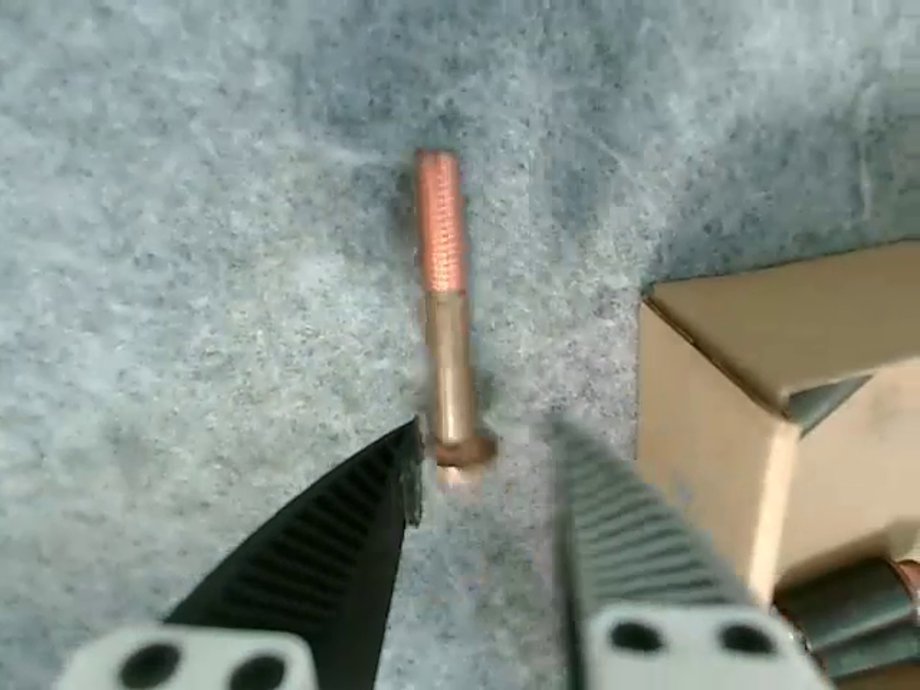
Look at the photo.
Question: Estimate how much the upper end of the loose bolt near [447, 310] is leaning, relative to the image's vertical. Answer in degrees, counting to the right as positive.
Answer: -5

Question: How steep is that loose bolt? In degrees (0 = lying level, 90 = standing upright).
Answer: 1 degree

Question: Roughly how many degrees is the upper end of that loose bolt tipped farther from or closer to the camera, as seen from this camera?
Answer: closer by 24 degrees

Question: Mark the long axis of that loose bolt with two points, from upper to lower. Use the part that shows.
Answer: [433, 149] and [461, 468]

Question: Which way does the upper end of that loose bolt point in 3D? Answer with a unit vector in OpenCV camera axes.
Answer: [-0.07, -0.90, -0.43]

